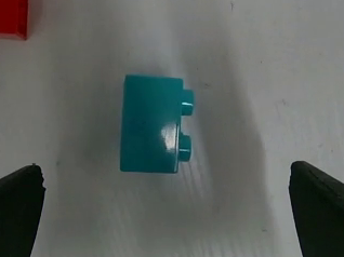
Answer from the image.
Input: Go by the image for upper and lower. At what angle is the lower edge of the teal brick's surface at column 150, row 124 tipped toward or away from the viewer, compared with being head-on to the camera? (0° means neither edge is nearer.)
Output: 2° away from the viewer
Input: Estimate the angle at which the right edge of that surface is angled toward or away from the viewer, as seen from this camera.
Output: 4° away from the viewer
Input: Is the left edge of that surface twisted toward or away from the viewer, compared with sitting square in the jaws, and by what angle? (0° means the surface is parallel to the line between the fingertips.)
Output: 8° toward the viewer
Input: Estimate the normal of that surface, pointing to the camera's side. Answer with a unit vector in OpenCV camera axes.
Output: (0.12, 0.04, -0.99)
